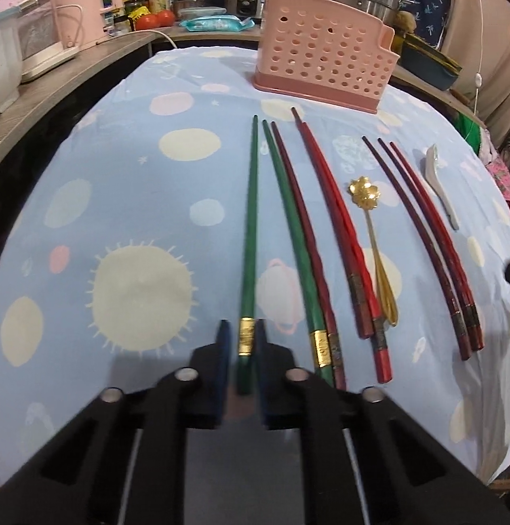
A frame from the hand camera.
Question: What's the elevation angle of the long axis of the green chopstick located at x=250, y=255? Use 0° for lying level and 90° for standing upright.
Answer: 0°

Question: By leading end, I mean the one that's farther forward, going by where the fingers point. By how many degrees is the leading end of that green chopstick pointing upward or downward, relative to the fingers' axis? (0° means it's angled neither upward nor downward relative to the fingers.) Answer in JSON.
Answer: {"direction": "up", "degrees": 47}

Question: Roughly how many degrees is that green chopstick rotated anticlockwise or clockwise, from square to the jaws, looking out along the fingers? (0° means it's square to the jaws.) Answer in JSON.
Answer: {"direction": "clockwise", "degrees": 4}

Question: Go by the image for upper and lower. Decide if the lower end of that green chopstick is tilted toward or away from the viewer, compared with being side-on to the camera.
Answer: toward

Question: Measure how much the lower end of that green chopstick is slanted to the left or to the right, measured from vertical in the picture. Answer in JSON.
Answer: {"direction": "left", "degrees": 3}

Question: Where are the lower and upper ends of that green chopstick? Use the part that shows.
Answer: x=242, y=394 and x=255, y=115

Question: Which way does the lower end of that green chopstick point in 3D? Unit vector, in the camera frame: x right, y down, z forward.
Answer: (-0.03, 0.89, -0.46)

